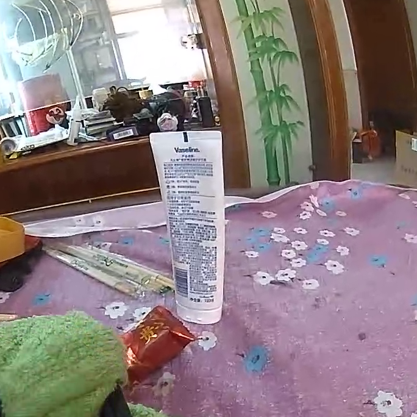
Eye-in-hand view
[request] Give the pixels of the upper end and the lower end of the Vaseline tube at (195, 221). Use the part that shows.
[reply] (181, 119) and (201, 324)
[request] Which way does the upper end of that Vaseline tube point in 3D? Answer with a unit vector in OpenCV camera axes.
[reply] [-0.07, -0.97, -0.22]
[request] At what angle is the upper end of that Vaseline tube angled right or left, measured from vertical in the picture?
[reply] 5 degrees left
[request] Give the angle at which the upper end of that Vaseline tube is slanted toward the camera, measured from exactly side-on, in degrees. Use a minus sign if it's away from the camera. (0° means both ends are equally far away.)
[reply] 15
